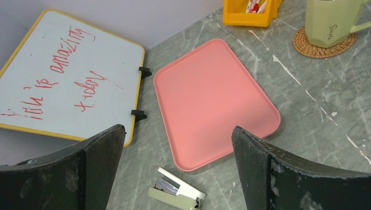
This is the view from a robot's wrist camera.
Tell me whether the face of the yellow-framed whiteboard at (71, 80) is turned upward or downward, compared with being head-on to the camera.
Up.
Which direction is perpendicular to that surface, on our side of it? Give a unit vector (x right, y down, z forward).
(0.52, -0.48, -0.71)
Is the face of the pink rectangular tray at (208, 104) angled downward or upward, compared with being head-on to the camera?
Up.
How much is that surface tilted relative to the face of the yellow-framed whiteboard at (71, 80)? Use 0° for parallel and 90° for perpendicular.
55 degrees.
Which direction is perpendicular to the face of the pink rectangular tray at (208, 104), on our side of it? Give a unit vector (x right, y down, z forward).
(-0.41, -0.49, -0.77)
